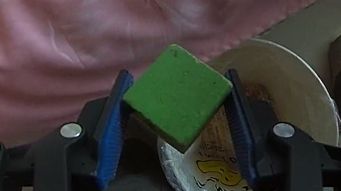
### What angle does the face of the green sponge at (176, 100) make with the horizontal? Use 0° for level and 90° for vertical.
12 degrees

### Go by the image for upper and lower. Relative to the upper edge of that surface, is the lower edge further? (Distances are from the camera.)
no

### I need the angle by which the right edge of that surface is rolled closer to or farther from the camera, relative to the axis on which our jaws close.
1 degree farther

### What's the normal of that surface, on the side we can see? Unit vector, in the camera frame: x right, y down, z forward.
x=-0.01, y=-0.25, z=-0.97

